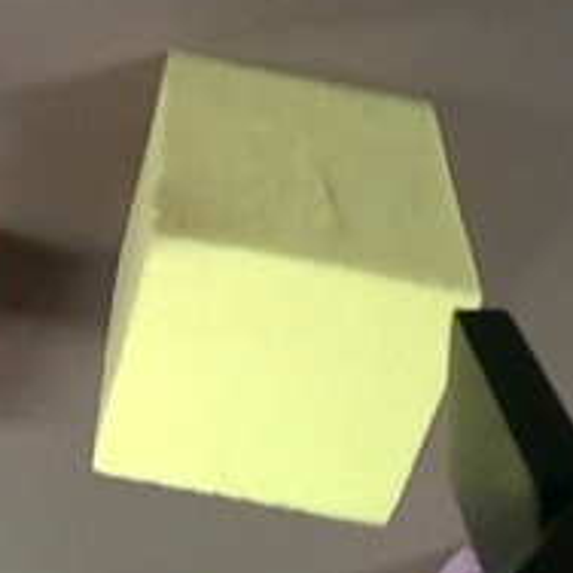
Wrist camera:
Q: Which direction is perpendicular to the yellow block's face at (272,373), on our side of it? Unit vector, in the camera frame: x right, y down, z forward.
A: x=0.02, y=0.64, z=-0.76
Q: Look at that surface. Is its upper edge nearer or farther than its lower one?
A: nearer
